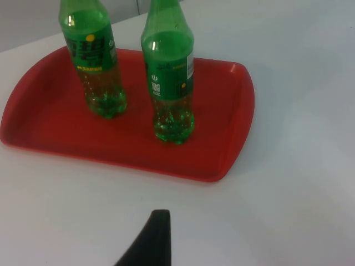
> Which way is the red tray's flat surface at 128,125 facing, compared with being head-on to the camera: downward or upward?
upward
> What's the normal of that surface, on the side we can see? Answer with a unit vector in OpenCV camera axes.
[-0.04, -0.65, -0.75]
